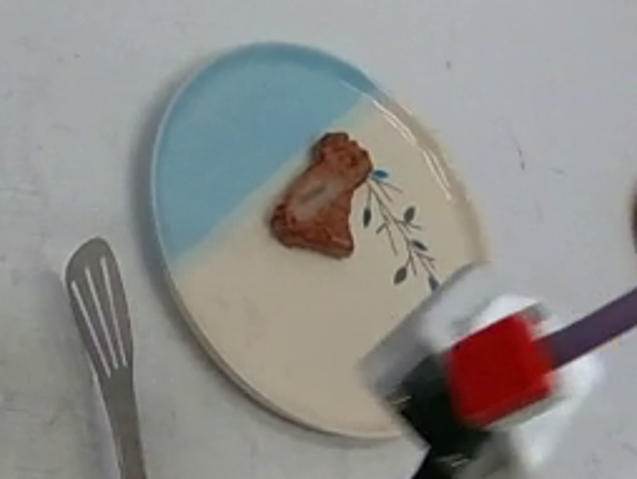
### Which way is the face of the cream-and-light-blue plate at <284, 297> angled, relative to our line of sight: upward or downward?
up

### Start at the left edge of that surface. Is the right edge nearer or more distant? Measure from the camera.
more distant

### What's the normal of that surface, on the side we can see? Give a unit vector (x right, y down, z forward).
x=0.59, y=-0.40, z=-0.70

